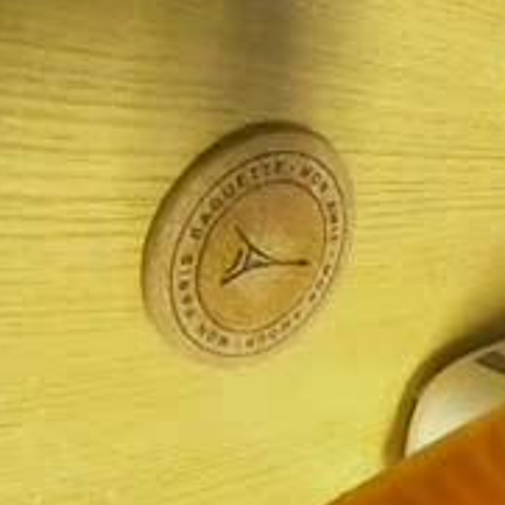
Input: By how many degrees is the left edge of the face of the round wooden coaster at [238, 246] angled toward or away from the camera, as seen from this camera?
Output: toward by 46°
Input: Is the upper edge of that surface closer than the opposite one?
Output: yes
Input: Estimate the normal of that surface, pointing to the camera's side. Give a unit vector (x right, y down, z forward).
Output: [0.69, 0.33, -0.65]
